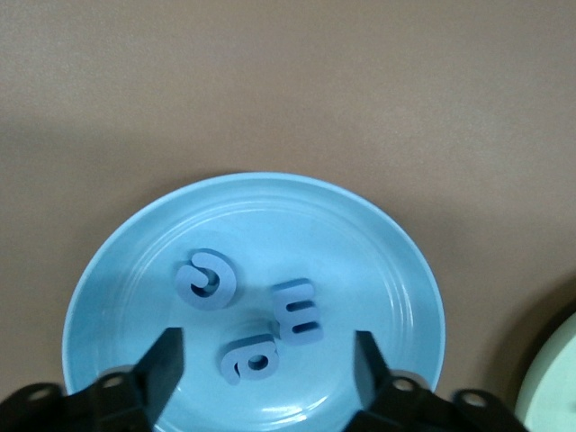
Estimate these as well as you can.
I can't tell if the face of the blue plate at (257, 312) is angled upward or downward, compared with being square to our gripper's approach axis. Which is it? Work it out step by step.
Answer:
Normal (right, down, forward): [0.09, 0.23, -0.97]
Fingers: [0.01, -0.08, 1.00]
Result: down
